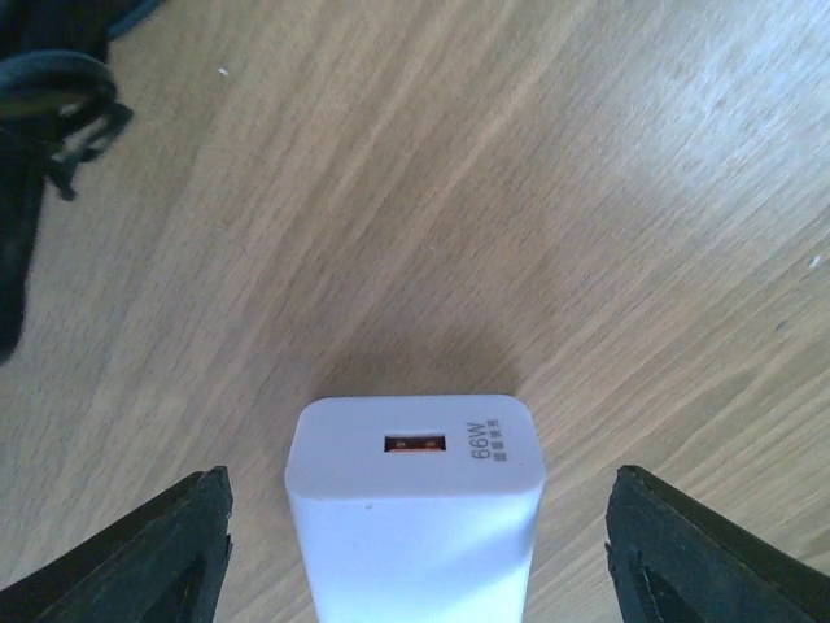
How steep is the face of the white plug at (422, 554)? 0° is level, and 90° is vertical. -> 4°.
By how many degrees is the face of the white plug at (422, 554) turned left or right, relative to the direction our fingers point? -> 0°.
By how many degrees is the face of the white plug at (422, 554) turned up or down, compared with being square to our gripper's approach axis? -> 2° down.
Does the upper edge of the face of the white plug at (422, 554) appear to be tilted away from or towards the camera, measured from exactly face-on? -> Towards.
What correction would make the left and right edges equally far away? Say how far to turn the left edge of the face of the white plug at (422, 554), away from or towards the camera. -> Turn it 1° away from the camera.
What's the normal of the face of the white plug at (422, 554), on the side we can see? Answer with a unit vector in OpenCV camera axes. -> [0.00, 0.45, -0.89]
